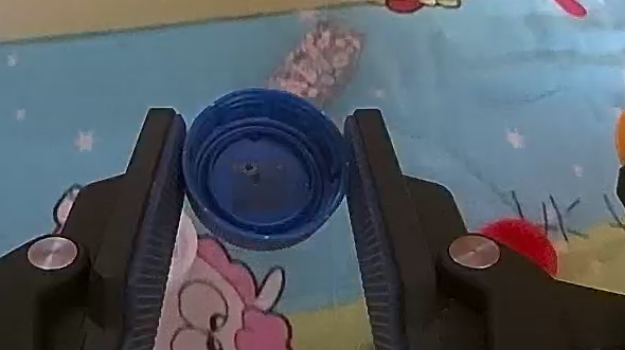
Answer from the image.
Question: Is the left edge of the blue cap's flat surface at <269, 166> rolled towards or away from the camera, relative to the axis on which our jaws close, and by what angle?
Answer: towards by 4°

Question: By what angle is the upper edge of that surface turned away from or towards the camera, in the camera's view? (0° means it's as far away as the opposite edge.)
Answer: away by 1°

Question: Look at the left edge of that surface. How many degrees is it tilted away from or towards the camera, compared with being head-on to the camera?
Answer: towards by 5°

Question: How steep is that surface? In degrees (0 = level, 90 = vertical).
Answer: 29°

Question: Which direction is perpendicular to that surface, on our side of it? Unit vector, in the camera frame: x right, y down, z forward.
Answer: x=0.16, y=0.00, z=-0.99

